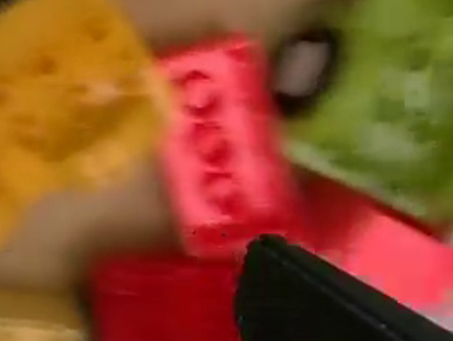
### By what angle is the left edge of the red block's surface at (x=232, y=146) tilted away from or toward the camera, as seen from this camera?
Toward by 7°.

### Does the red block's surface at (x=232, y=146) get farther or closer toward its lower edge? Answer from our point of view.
Farther.

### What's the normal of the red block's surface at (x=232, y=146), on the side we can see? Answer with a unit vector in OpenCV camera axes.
[0.10, 0.36, -0.93]

